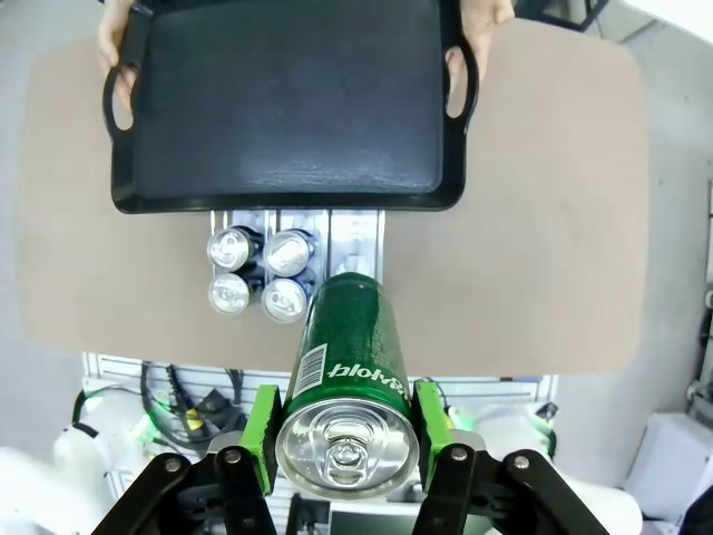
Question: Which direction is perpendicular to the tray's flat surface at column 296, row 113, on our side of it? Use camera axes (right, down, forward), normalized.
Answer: x=-0.02, y=0.13, z=-0.99

